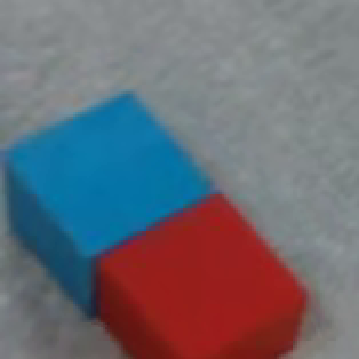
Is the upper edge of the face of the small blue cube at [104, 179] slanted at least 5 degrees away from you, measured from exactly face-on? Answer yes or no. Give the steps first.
Normal (right, down, forward): [0.02, -0.49, -0.87]
Result: Yes.
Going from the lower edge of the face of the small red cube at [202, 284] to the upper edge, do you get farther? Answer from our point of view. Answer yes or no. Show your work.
Normal (right, down, forward): [0.03, -0.48, -0.88]
Result: Yes.
